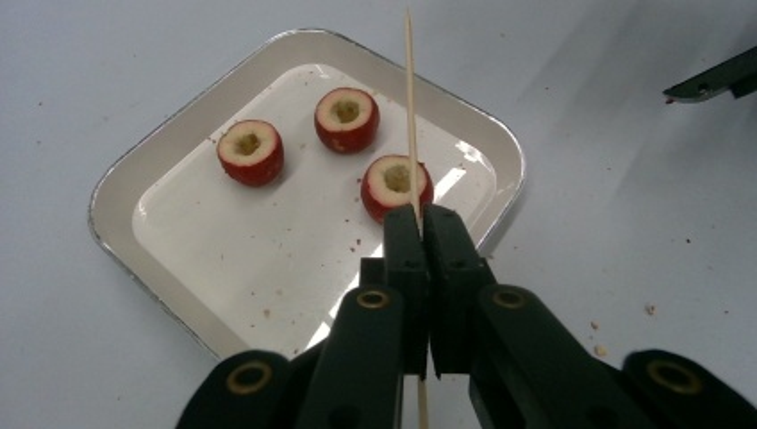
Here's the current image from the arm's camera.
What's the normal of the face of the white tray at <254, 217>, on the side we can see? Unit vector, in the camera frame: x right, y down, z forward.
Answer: [-0.03, -0.44, -0.90]
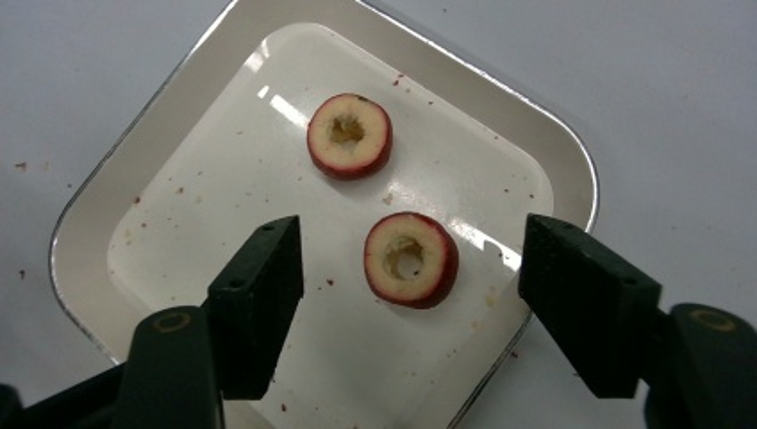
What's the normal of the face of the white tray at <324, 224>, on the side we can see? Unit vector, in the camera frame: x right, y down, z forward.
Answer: [-0.14, -0.17, -0.98]
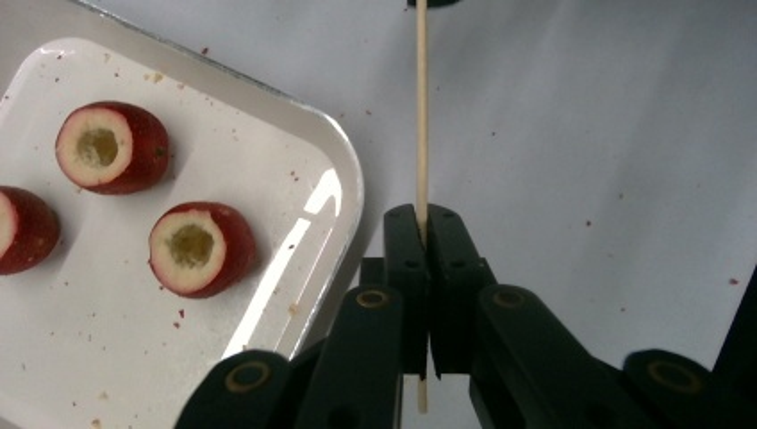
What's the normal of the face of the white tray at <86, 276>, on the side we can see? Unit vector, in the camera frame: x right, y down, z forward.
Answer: [-0.04, -0.06, -1.00]
